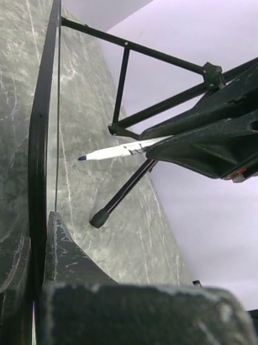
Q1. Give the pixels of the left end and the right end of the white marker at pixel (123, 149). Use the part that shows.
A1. (78, 160) and (171, 138)

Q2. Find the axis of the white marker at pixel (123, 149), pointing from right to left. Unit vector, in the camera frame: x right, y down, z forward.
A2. x=-0.92, y=0.22, z=-0.31

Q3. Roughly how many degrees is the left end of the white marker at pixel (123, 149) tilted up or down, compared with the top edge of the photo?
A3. 13 deg down

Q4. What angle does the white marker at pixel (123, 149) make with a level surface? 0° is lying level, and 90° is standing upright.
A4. 53 deg

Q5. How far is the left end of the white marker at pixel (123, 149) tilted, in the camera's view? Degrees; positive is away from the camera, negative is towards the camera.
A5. -19

